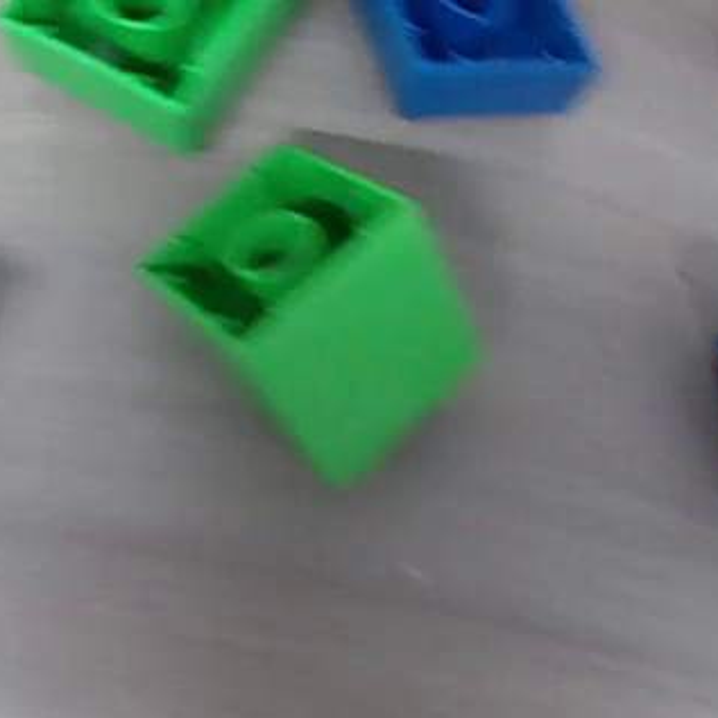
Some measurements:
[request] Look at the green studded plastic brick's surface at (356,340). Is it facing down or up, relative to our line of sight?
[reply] Down.
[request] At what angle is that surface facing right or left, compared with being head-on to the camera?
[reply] 35 degrees right.
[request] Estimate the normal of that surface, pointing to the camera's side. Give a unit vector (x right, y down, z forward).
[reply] x=0.54, y=0.39, z=-0.75
